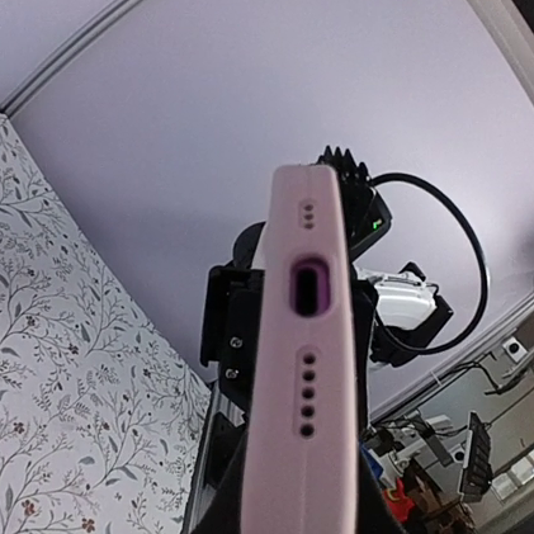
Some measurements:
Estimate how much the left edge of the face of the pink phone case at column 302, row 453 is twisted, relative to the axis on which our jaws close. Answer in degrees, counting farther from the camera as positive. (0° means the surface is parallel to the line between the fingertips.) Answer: 0
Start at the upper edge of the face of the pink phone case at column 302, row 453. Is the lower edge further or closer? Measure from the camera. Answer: Closer
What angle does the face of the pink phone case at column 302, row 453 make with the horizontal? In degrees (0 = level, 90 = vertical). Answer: 66 degrees
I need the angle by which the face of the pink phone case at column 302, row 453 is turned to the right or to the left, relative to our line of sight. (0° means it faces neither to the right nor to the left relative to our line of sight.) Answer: 0 degrees
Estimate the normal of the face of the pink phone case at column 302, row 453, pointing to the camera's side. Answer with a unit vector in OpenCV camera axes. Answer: x=-0.06, y=-0.57, z=-0.82
